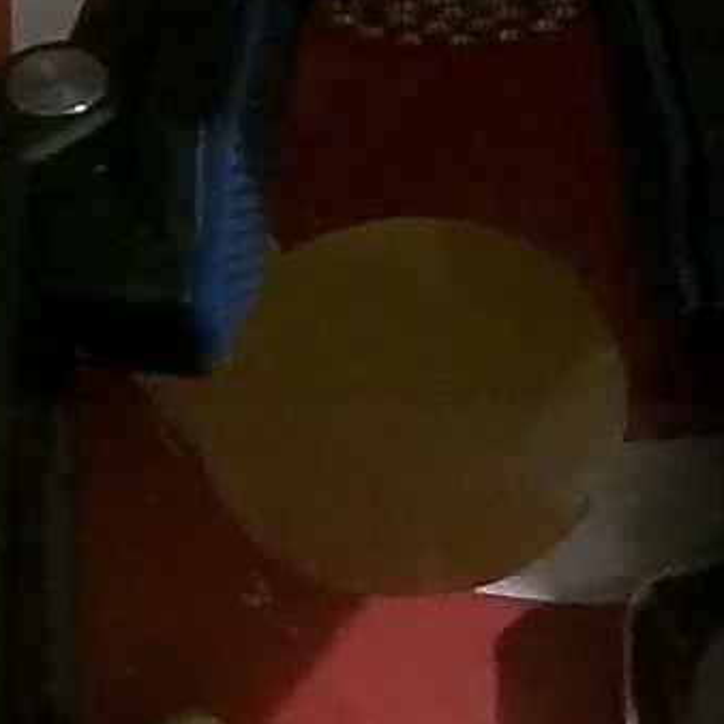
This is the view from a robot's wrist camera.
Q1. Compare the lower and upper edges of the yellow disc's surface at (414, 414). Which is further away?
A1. The lower edge.

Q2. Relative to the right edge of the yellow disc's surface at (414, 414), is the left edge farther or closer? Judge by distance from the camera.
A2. Closer.

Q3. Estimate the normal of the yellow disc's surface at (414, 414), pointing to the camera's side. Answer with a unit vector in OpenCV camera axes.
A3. x=0.12, y=0.21, z=-0.97

